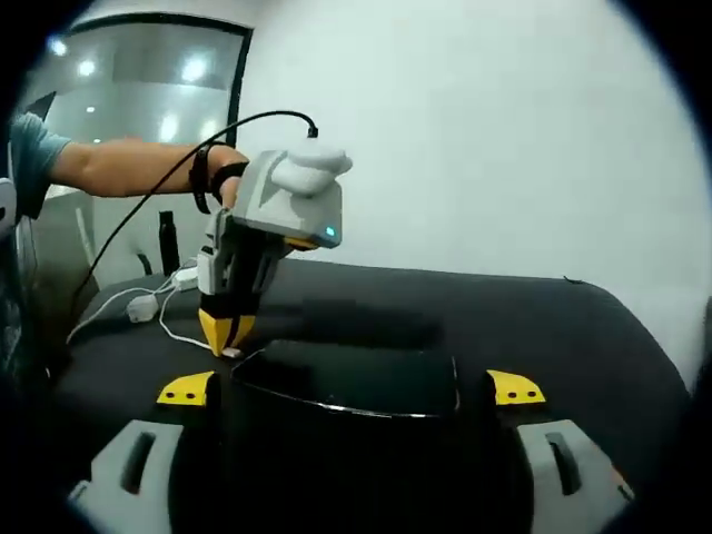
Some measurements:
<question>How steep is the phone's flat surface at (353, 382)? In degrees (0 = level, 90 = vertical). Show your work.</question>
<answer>Normal (right, down, forward): x=-0.04, y=-0.99, z=-0.17
Up: x=-0.05, y=-0.98, z=-0.18
Result: 1 degree</answer>
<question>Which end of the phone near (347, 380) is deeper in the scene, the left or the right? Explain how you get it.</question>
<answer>Ends: right (460, 386); left (236, 355)
Axis, left to right (right, down, forward): x=0.96, y=0.00, z=-0.27
Result: The left end</answer>
